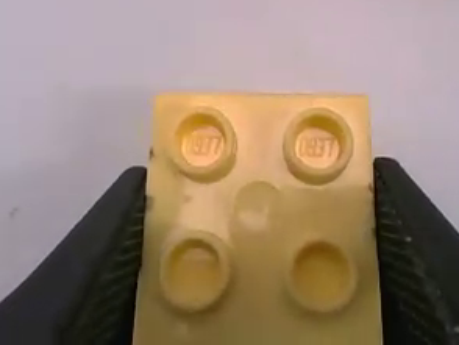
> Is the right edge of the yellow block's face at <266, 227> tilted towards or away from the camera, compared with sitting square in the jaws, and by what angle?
towards by 1°
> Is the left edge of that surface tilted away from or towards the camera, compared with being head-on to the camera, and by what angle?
away by 1°
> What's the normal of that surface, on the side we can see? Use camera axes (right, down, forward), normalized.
(-0.07, -0.12, -0.99)
